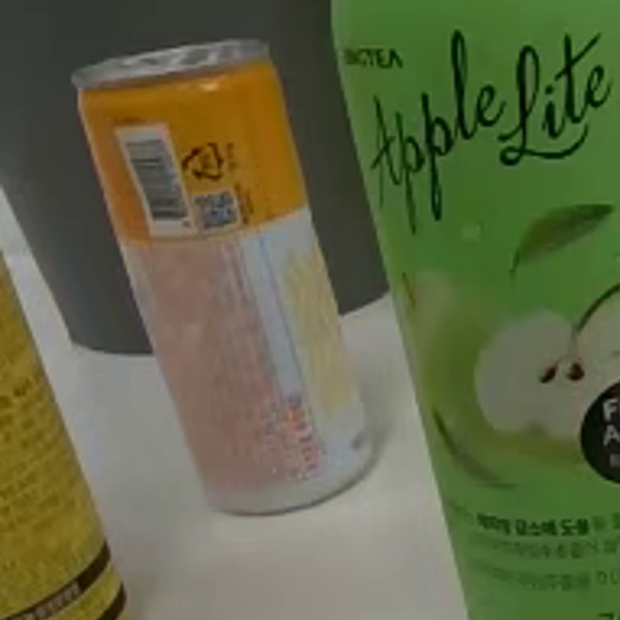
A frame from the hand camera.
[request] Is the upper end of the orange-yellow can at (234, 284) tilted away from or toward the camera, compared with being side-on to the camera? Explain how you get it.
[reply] Ends: upper (172, 49); lower (294, 506)
Axis, lower to upper (right, down, forward): [-0.20, -0.93, -0.31]
Result: toward
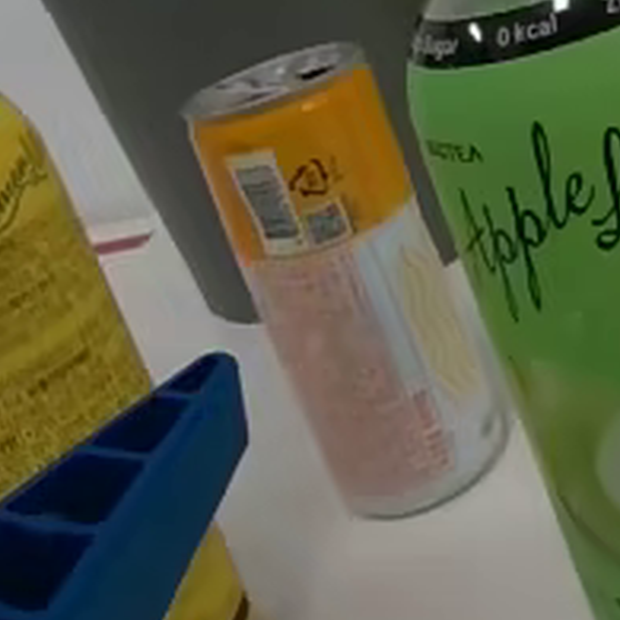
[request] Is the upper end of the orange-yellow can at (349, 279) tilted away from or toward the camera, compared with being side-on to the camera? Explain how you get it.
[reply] Ends: upper (266, 61); lower (435, 502)
Axis, lower to upper (right, down, forward): [-0.36, -0.86, -0.37]
Result: toward
